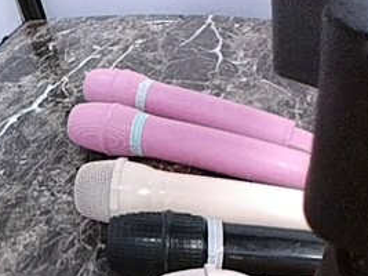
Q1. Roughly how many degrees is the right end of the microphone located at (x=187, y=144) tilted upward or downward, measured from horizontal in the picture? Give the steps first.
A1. Ends: right (x=306, y=177); left (x=67, y=121)
Result: Downward by 13°.

